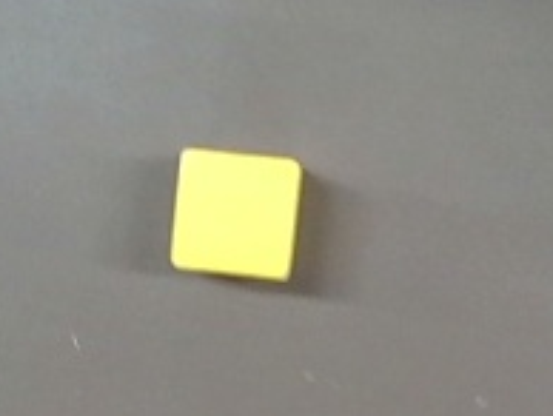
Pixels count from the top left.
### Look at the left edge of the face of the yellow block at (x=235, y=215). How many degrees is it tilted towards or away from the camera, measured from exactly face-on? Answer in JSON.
{"direction": "away", "degrees": 6}

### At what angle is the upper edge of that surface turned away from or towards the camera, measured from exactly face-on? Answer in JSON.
{"direction": "towards", "degrees": 1}

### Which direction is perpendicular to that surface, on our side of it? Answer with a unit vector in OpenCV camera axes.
x=-0.07, y=0.02, z=-1.00

